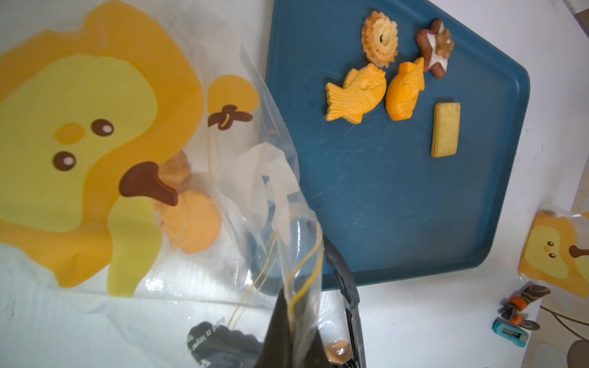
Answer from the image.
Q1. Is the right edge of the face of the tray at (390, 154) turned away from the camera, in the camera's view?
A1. yes

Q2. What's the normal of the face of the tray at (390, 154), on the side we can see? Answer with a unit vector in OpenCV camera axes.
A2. x=0.39, y=0.17, z=-0.90

